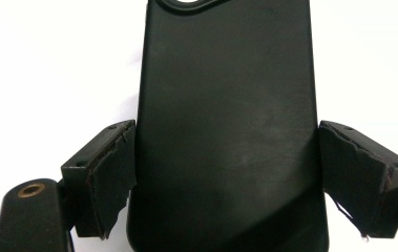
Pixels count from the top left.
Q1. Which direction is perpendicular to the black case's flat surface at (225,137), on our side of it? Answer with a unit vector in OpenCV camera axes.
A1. x=-0.08, y=-0.17, z=-0.98

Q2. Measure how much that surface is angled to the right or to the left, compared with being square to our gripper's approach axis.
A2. left by 3 degrees

